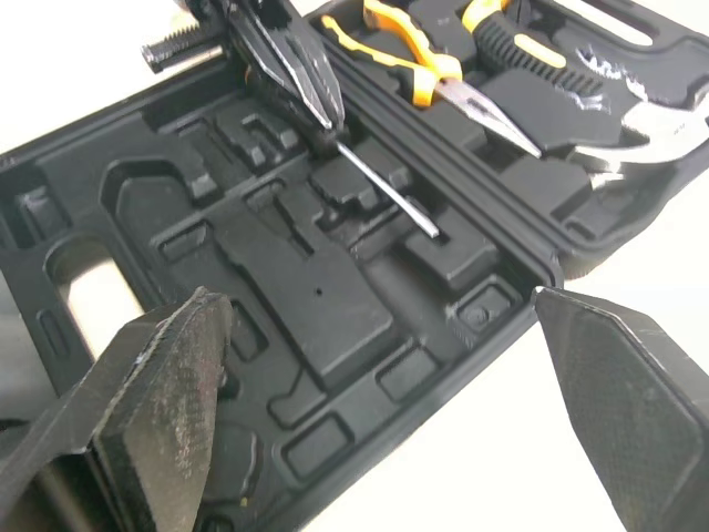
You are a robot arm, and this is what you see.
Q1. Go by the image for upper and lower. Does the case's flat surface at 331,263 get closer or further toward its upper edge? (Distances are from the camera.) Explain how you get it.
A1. Normal (right, down, forward): [-0.04, -0.41, -0.91]
Result: Further

